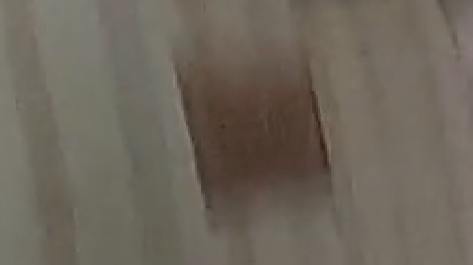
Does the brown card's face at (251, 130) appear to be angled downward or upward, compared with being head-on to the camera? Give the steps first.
Normal (right, down, forward): (0.73, -0.22, -0.64)
Result: up
